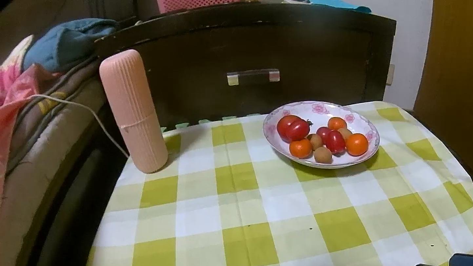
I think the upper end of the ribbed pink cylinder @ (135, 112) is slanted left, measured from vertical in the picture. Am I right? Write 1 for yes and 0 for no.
1
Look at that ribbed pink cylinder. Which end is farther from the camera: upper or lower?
Lower
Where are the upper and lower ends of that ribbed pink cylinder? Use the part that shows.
(118, 53) and (155, 171)
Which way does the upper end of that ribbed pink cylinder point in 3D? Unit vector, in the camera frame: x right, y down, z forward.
[-0.08, -0.86, -0.51]
